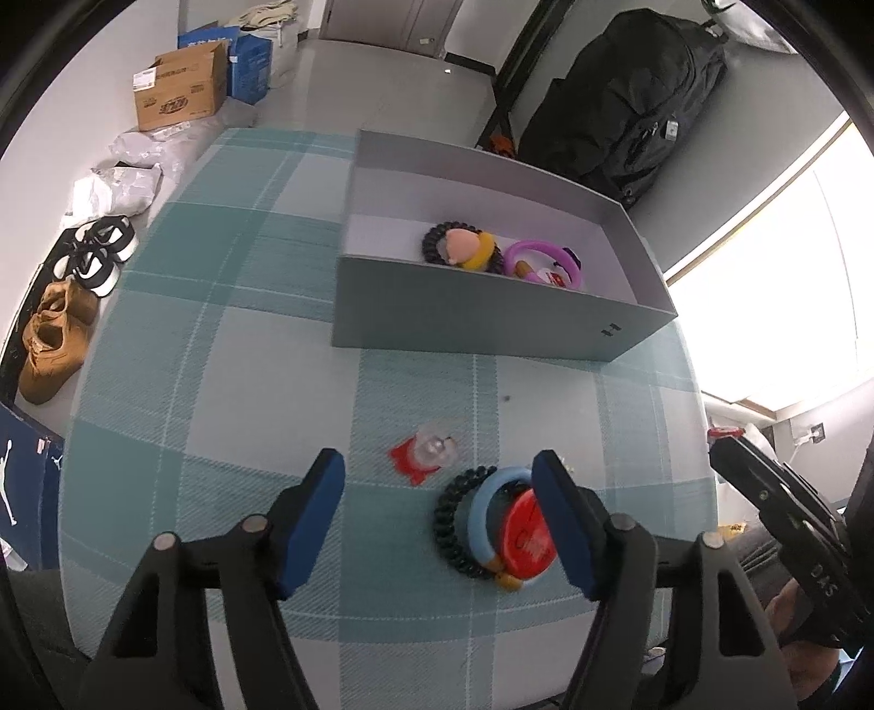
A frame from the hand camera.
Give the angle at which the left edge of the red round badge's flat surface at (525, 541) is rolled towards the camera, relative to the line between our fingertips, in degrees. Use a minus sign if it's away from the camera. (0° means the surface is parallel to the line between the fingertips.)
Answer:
27
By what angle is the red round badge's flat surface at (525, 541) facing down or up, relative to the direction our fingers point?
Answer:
29° up
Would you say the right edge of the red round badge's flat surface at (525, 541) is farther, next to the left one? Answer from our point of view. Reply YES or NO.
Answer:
YES
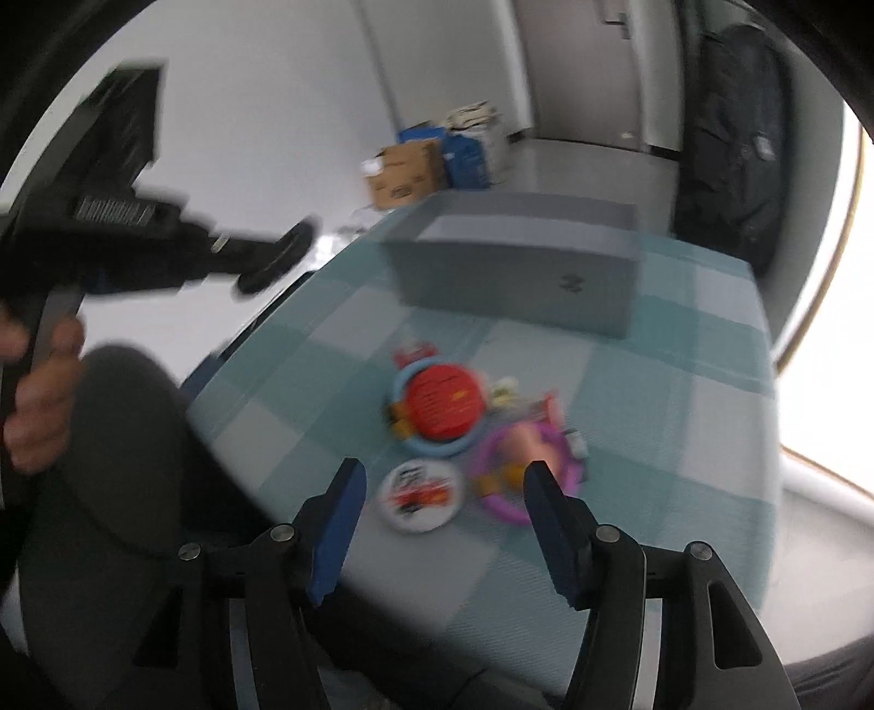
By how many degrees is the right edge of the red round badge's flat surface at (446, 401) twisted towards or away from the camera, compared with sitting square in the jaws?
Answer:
6° towards
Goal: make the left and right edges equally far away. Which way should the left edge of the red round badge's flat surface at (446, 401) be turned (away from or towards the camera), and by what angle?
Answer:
Turn it 7° towards the camera
